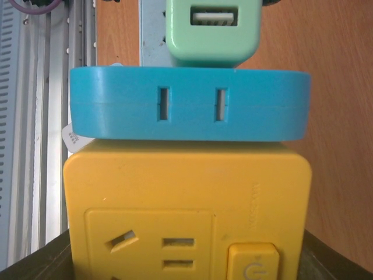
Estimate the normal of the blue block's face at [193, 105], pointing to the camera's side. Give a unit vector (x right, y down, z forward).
(0.03, 0.20, -0.98)
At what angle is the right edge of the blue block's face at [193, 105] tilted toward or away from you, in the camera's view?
4° away.
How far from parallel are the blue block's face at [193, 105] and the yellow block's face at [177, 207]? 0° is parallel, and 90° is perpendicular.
1°.
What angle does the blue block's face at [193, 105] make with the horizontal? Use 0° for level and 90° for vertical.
24°.
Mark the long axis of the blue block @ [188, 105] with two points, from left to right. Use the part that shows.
[70, 101] and [308, 110]
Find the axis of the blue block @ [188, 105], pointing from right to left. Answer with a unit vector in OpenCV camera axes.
(-1.00, -0.03, -0.04)
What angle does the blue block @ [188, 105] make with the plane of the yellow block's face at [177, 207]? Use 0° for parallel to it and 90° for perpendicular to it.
0°.
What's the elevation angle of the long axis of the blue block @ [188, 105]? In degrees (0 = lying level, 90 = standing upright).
11°.
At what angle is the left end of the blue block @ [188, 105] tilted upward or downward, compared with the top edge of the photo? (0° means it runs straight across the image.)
2° up.
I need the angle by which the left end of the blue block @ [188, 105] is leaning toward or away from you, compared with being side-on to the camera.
3° toward.
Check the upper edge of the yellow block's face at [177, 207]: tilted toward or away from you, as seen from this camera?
Toward.
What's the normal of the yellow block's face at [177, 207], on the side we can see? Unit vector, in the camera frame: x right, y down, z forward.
(0.03, 0.21, -0.98)
